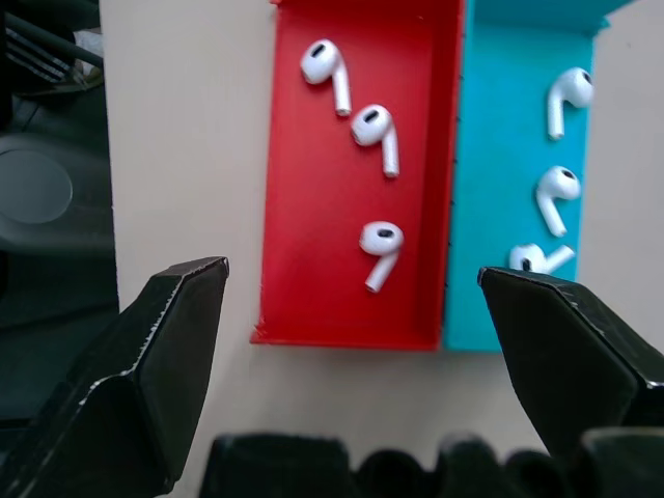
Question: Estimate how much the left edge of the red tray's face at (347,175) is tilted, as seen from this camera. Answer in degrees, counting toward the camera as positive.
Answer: 5

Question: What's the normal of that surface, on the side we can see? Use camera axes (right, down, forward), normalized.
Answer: x=0.06, y=0.02, z=-1.00

